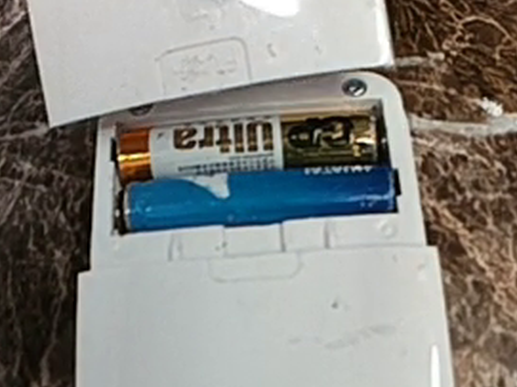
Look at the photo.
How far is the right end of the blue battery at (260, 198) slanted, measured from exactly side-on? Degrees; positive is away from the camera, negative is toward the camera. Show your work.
Ends: right (396, 189); left (125, 212)
Axis, left to right (right, down, forward): (1.00, -0.08, -0.02)
Result: -1
